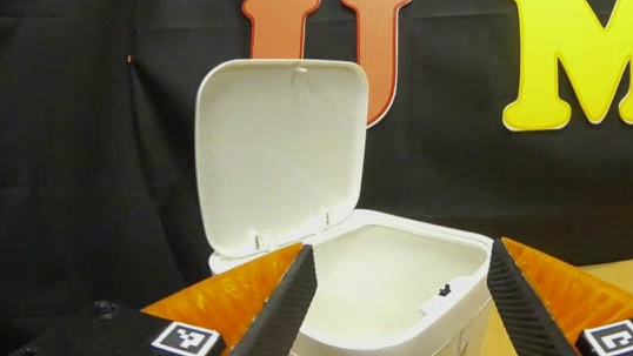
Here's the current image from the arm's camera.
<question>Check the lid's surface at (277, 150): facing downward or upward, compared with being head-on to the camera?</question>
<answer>Downward.</answer>
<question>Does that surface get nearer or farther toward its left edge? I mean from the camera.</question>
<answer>Nearer.</answer>
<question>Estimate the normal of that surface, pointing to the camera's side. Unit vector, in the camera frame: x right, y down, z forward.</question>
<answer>x=0.67, y=0.32, z=-0.67</answer>
